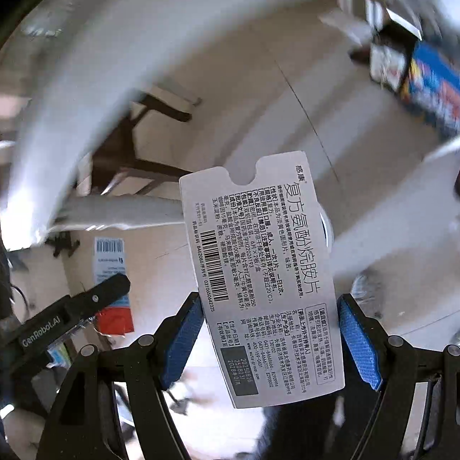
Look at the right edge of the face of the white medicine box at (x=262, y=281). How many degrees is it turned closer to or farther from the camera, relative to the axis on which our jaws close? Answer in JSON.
{"direction": "farther", "degrees": 2}
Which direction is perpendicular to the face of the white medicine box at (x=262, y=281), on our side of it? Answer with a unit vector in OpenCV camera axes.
x=-0.14, y=-0.12, z=-0.98
